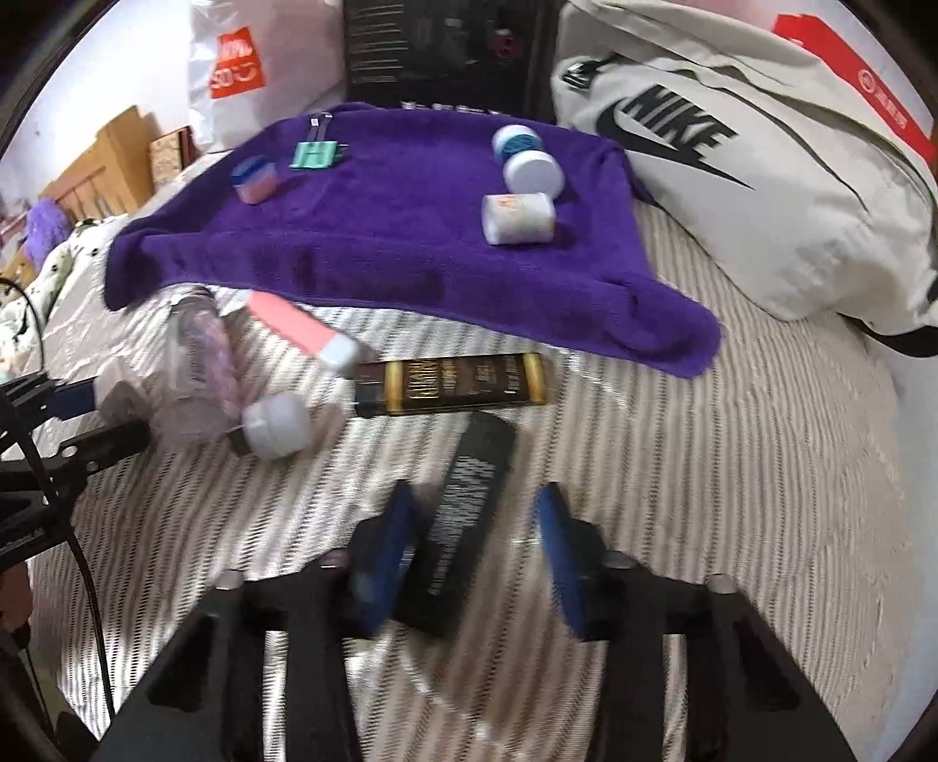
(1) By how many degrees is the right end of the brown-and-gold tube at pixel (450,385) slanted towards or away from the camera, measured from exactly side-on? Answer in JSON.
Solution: {"direction": "away", "degrees": 1}
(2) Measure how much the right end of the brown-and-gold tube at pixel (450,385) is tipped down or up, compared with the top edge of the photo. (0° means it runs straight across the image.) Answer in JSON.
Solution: {"direction": "up", "degrees": 3}
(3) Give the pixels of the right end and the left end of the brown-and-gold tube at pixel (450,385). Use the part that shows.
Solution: (549,381) and (351,391)
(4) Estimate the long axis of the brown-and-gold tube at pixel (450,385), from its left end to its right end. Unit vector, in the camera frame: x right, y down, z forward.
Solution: (1.00, -0.05, 0.07)
